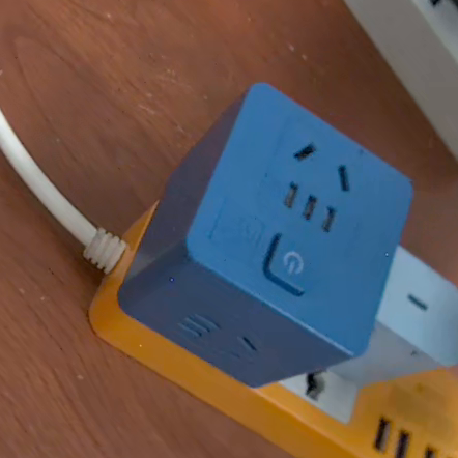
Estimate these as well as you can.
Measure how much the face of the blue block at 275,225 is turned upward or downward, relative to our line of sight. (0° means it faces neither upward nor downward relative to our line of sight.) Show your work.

Normal (right, down, forward): x=0.42, y=-0.33, z=-0.85
Result: 22 degrees up

